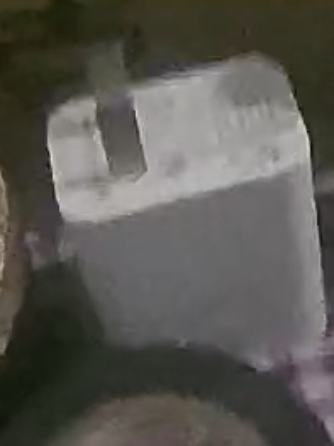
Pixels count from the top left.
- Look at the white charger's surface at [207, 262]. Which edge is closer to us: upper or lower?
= upper
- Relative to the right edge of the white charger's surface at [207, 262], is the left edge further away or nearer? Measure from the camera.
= nearer
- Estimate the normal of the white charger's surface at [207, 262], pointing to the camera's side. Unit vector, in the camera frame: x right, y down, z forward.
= (0.16, 0.70, -0.69)
